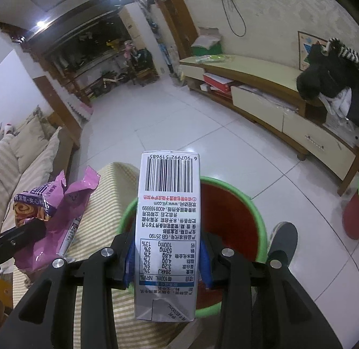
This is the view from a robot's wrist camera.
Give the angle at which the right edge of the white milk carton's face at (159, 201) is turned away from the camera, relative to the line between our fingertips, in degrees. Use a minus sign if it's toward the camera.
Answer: 1
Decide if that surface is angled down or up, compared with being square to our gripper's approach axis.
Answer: up
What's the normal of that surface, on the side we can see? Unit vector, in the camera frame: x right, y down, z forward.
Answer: [0.09, -0.29, -0.95]
